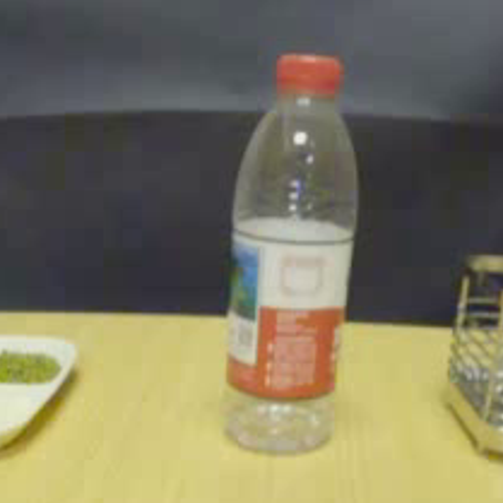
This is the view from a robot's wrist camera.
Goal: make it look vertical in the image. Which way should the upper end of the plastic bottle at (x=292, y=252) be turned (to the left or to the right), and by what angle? Turn it 5° to the left.
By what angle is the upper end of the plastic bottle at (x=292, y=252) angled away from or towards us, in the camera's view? 6° towards us.
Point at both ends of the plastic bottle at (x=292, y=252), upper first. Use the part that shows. (x=312, y=55) and (x=274, y=452)
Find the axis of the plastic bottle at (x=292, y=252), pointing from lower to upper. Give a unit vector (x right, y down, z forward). (0.07, -0.99, -0.10)
